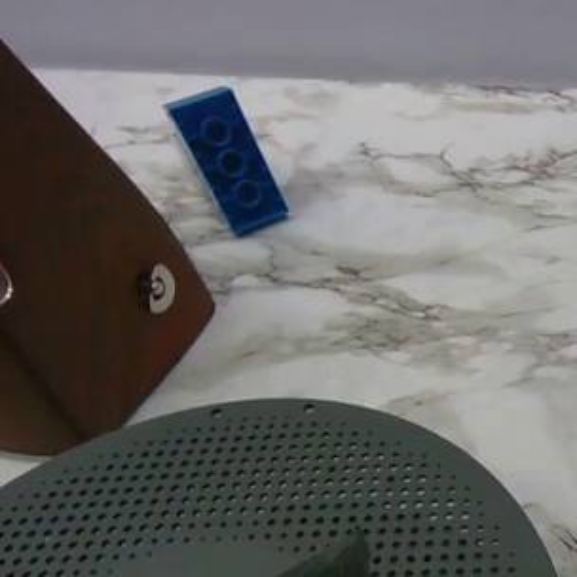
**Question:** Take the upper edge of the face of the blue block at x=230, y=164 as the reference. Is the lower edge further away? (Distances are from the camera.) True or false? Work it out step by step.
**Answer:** Normal (right, down, forward): x=0.07, y=0.36, z=-0.93
Result: true

